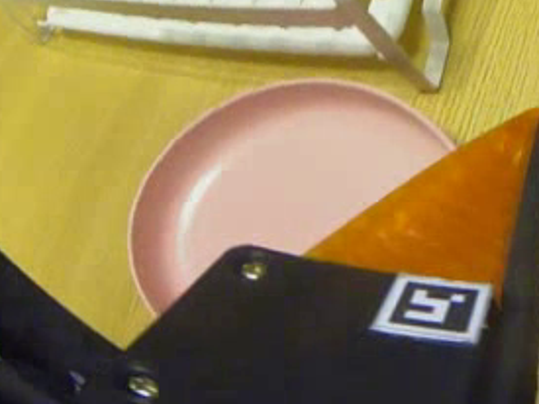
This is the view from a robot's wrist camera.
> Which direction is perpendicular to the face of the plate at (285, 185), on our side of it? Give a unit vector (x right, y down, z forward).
[-0.60, -0.31, -0.74]
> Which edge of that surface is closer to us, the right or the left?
Right.
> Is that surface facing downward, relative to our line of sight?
No.
